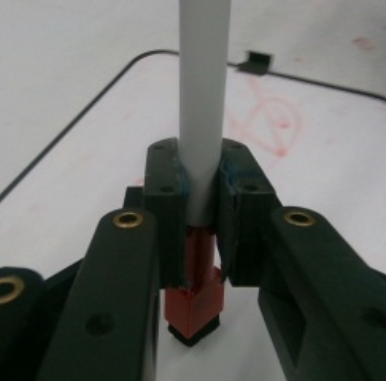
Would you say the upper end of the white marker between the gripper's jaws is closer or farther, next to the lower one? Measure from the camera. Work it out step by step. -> Ends: upper column 204, row 0; lower column 201, row 226
Axis, lower to upper (right, down, forward): (0.00, -0.90, -0.43)
Result: closer
